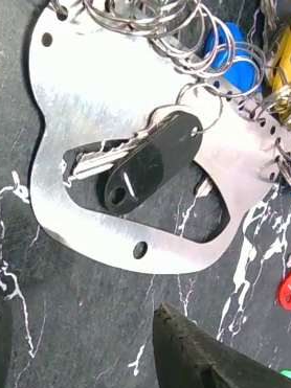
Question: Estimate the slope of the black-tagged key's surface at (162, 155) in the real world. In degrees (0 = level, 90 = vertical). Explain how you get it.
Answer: Normal (right, down, forward): (0.76, 0.17, -0.63)
Up: (0.72, 0.23, -0.66)
Result: 4°

